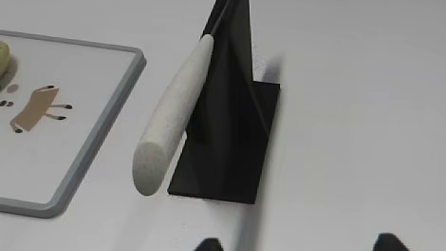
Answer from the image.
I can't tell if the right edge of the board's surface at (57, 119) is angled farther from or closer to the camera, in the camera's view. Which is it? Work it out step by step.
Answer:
Normal (right, down, forward): (-0.09, -0.68, -0.73)
Result: Closer
